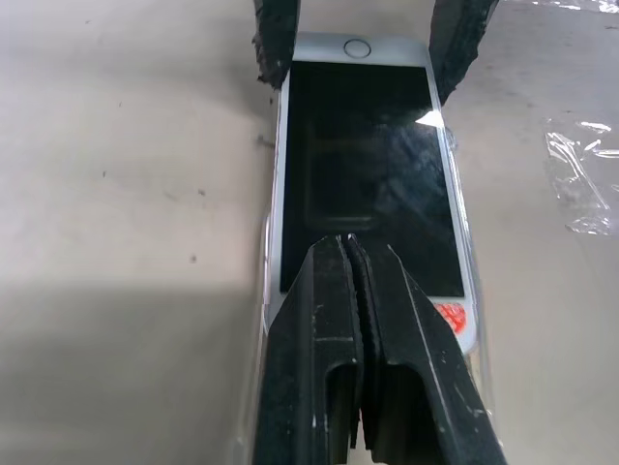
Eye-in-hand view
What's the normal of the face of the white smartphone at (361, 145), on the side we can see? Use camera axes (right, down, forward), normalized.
x=0.01, y=-0.43, z=-0.90
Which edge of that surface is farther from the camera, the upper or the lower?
upper
